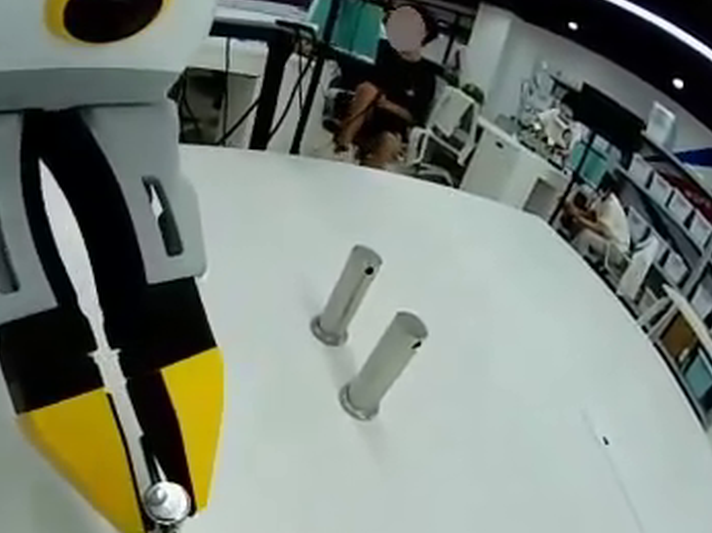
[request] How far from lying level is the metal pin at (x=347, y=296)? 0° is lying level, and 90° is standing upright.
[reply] 88°
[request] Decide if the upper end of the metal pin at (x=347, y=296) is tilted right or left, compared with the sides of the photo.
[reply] Right
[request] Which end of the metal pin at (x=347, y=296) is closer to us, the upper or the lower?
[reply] The upper end
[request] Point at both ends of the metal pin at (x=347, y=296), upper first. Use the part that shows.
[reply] (x=370, y=249) and (x=322, y=342)
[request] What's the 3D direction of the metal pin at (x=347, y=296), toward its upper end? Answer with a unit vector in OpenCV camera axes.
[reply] x=0.42, y=-0.80, z=-0.42
